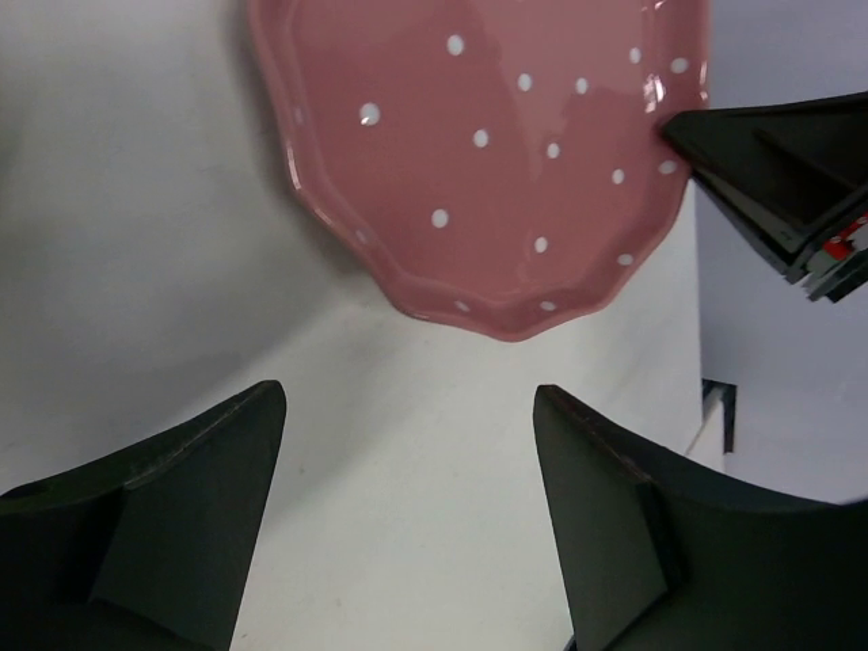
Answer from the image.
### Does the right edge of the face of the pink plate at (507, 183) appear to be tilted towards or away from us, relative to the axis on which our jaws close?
Away.

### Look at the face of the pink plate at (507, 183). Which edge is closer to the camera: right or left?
Left.

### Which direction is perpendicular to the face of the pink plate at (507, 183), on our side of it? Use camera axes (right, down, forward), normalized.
[0.46, 0.17, -0.87]

